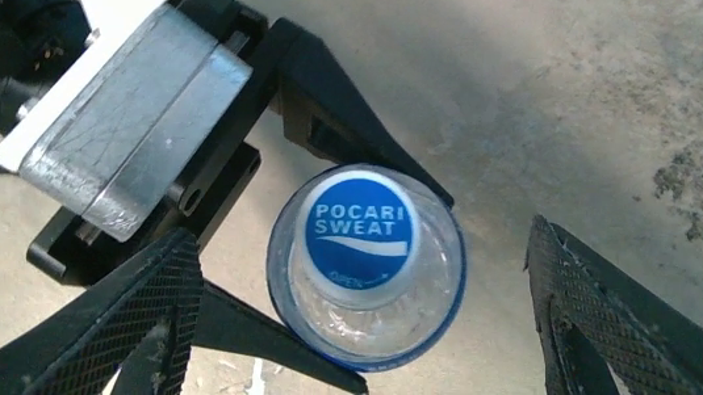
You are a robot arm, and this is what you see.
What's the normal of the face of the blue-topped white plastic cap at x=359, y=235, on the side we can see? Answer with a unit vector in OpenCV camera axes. (-0.03, -0.20, -0.98)
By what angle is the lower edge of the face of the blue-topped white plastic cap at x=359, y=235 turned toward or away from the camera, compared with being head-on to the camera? Toward by 7 degrees
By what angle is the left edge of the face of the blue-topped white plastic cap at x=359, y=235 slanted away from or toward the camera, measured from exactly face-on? Away by 1 degree
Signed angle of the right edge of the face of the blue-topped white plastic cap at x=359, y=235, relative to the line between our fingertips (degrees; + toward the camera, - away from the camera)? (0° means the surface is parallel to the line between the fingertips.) 0
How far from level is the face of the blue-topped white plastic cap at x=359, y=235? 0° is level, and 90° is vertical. 6 degrees
